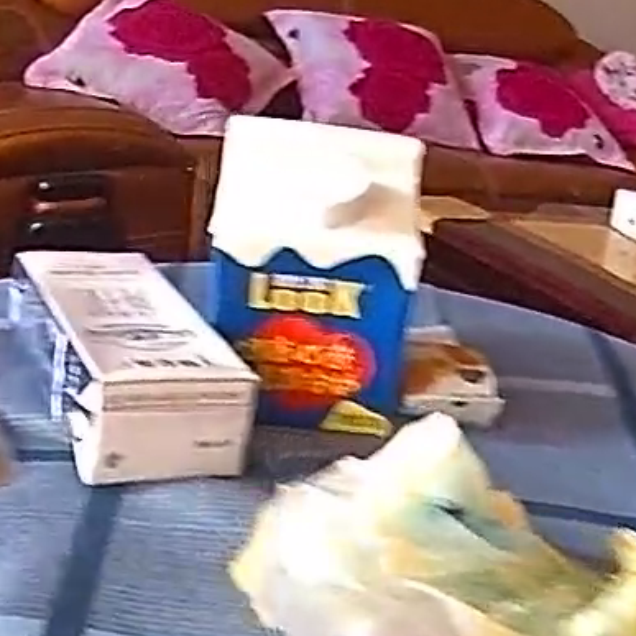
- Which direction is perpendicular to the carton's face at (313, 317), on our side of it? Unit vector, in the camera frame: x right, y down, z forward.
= x=0.08, y=0.31, z=-0.95
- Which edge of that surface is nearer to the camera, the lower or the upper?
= Upper
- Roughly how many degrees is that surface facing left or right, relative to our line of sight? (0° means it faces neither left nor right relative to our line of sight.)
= Right by 4°
